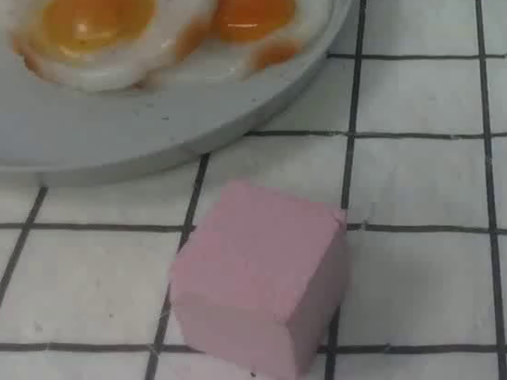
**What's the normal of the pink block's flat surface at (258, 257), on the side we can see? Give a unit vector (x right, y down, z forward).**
[-0.15, -0.59, -0.80]

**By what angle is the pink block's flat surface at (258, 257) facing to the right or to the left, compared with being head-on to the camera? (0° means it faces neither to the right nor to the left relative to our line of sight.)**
10° left

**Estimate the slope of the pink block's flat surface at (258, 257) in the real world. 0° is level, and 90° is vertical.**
2°

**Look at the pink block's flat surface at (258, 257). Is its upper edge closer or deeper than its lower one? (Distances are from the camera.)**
deeper

